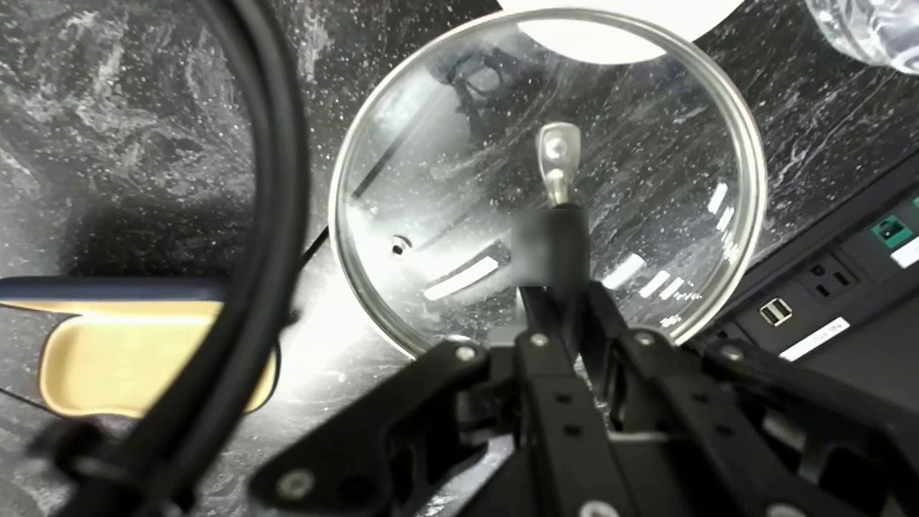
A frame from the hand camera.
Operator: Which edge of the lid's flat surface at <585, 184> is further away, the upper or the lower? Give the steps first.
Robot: Normal (right, down, forward): x=0.01, y=0.54, z=-0.84
Result: lower
